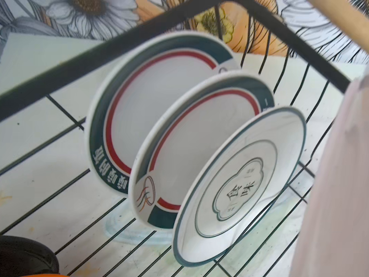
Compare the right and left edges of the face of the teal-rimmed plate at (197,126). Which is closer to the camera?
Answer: Left.
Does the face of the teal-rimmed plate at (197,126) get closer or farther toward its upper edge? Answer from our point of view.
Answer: Closer.
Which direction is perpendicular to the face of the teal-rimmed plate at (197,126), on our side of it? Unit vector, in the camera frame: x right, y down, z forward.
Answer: x=0.49, y=0.55, z=-0.68
